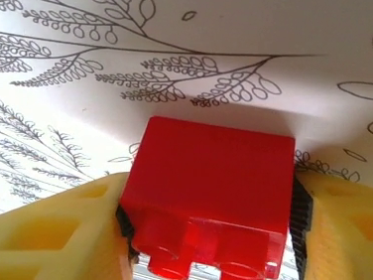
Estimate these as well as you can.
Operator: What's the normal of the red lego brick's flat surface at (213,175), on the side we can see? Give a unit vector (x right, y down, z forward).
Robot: (-0.15, -0.37, -0.92)
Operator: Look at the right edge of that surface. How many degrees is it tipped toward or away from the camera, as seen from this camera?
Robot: 5 deg toward
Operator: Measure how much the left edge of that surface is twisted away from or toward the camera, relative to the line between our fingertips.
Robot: 5 deg away
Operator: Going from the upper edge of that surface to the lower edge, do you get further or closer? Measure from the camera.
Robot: Closer
